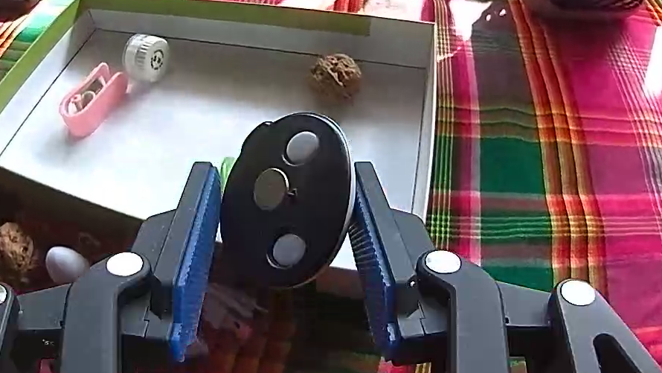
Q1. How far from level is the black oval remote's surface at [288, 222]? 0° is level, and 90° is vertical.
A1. 38 degrees

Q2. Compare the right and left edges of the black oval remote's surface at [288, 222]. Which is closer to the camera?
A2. right

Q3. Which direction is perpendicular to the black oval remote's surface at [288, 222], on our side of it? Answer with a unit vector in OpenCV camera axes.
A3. [-0.39, -0.01, -0.92]

